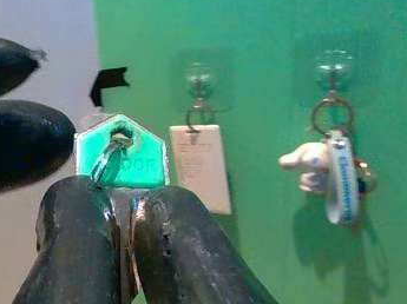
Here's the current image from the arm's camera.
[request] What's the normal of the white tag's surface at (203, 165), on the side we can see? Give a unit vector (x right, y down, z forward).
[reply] [-0.39, 0.30, -0.87]
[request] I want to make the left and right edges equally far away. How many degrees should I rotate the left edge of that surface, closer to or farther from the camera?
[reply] Turn it 25° closer to the camera.
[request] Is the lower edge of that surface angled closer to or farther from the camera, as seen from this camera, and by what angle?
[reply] 20° farther from the camera.
